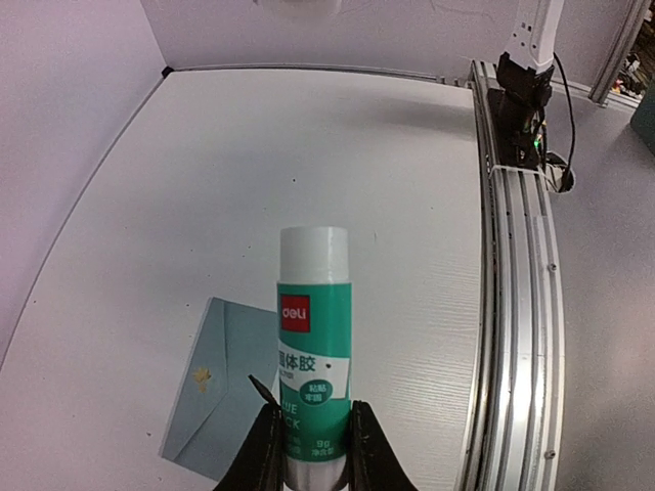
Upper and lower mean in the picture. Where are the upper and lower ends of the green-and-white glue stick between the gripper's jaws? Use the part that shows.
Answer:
(x=317, y=227) and (x=314, y=490)
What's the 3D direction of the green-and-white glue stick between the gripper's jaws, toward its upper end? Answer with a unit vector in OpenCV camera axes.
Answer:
(0.01, -1.00, 0.07)
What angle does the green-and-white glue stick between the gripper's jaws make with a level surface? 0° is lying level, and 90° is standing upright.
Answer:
26 degrees
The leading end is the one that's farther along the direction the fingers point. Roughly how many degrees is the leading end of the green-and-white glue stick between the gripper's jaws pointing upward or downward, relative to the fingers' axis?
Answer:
up by 60 degrees
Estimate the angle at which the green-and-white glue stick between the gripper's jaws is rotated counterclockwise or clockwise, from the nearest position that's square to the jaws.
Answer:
CW by 1 degree
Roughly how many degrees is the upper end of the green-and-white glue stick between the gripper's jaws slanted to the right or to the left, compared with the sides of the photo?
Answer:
0 degrees
